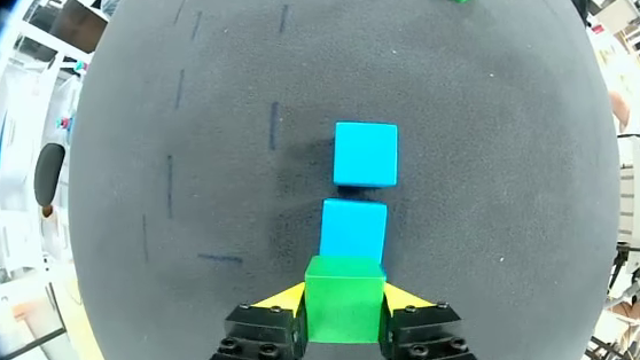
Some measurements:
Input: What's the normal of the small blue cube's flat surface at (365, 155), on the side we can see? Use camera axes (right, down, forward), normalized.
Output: [-0.11, -0.07, -0.99]
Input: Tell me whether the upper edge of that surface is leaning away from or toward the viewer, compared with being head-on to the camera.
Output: Away from the viewer
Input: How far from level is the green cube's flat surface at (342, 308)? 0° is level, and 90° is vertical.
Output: 4°
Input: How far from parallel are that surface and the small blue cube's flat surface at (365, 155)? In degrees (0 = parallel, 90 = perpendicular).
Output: 3°
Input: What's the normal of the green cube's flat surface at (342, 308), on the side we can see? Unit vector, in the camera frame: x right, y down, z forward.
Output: [-0.09, -0.12, -0.99]
